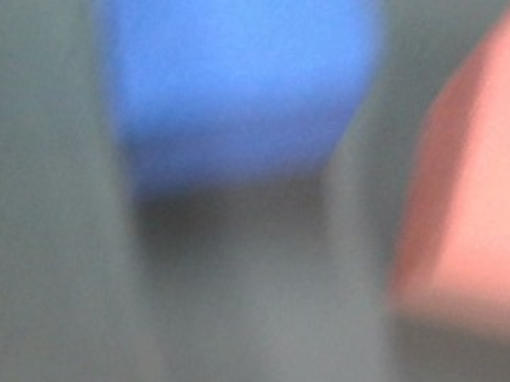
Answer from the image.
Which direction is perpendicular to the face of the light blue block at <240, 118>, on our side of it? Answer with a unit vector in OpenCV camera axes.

x=0.16, y=0.95, z=-0.27

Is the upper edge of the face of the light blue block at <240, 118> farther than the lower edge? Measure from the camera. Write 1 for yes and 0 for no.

0

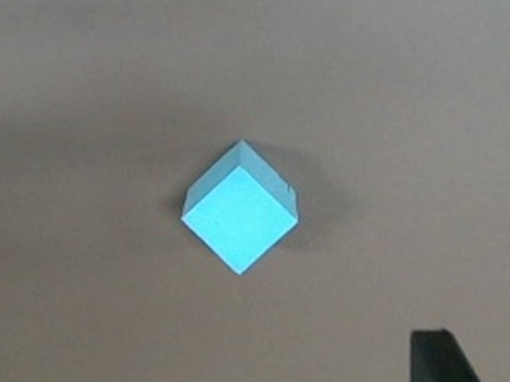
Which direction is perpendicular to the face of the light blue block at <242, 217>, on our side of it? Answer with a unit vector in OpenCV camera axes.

x=-0.04, y=0.34, z=-0.94

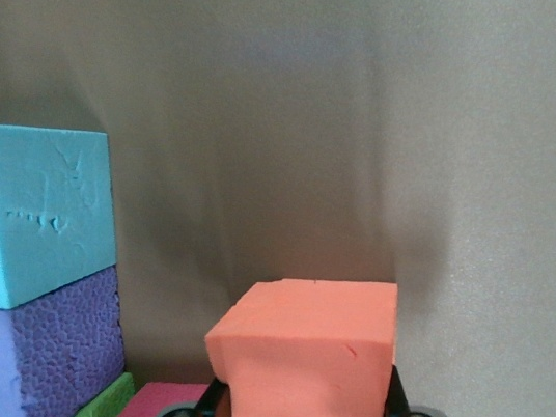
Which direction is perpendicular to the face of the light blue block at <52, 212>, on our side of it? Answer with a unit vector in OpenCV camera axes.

x=0.97, y=0.05, z=-0.25

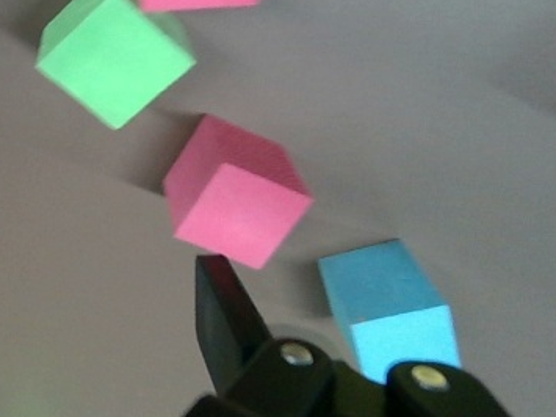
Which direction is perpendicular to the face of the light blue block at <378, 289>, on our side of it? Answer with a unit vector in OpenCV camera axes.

x=-0.16, y=-0.75, z=-0.65

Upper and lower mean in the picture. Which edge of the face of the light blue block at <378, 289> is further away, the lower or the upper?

upper

